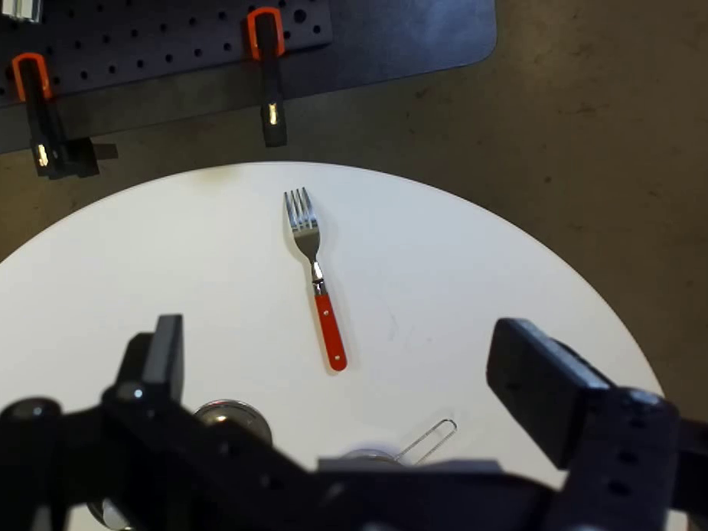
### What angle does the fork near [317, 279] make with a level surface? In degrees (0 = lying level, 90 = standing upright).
1°

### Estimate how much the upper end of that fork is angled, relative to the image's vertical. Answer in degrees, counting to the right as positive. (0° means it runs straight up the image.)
-14

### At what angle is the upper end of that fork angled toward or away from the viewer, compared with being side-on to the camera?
14° toward

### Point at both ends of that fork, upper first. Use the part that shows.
[294, 189] and [340, 370]

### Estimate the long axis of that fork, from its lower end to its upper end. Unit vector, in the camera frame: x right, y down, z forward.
[-0.23, -0.95, -0.22]

